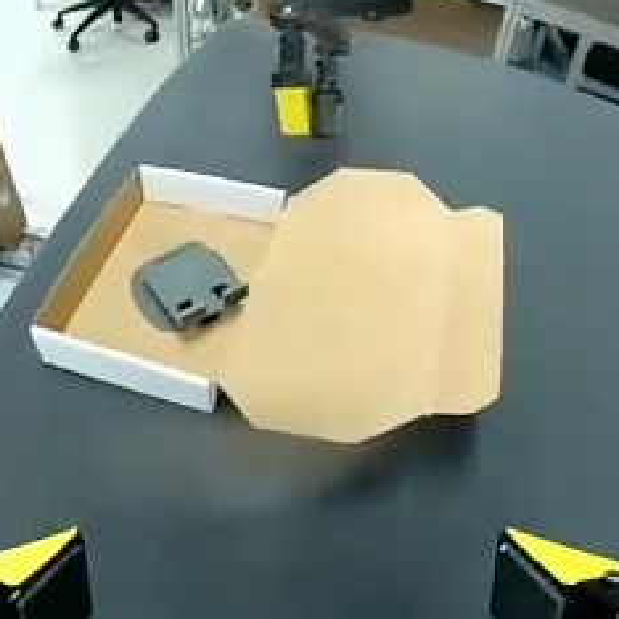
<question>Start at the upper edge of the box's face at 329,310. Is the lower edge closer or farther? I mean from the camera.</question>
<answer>Closer.</answer>
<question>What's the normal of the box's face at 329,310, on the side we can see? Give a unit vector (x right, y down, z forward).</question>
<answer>x=-0.13, y=-0.68, z=-0.72</answer>
